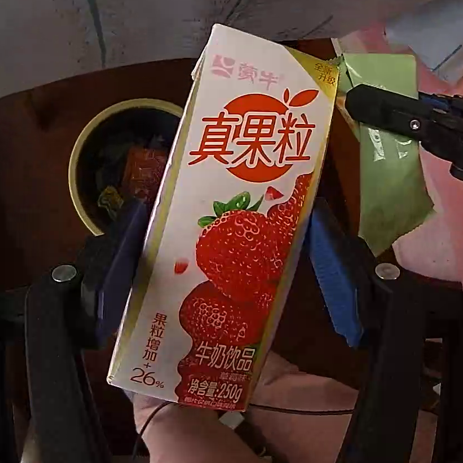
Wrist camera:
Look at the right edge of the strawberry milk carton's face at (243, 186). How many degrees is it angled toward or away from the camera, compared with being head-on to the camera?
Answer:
Away by 8 degrees
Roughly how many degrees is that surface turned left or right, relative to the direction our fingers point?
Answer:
Right by 5 degrees
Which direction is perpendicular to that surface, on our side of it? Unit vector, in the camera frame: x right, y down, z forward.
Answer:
x=0.10, y=0.05, z=-0.99
